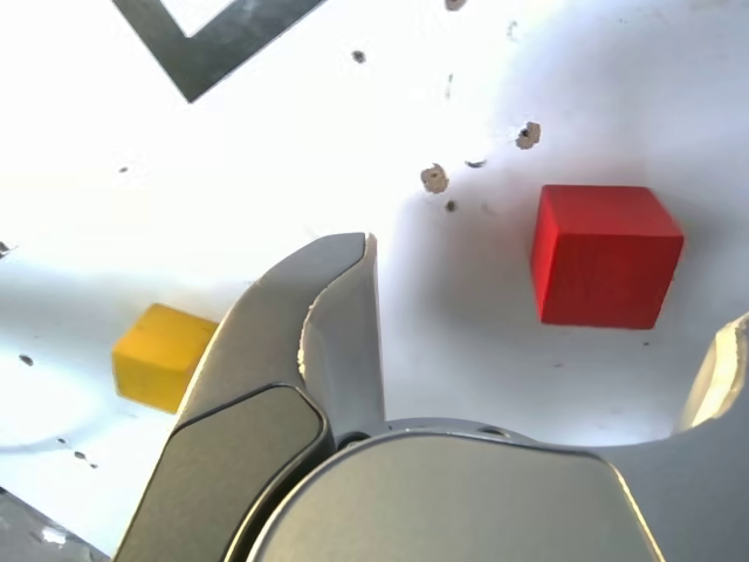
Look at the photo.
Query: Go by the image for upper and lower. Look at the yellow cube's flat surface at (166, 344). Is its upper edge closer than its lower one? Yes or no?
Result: no
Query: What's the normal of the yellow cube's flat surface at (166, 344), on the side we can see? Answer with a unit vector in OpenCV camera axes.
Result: [0.20, -0.74, -0.64]
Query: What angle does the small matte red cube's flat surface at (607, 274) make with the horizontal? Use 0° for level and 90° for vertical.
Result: 2°
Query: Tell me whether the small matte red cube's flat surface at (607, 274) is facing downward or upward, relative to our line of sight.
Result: downward
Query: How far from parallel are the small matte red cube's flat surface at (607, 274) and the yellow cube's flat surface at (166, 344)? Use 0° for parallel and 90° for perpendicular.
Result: 86°
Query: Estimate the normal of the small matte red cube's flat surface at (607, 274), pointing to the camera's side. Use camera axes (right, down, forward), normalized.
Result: [-0.20, 0.55, -0.81]
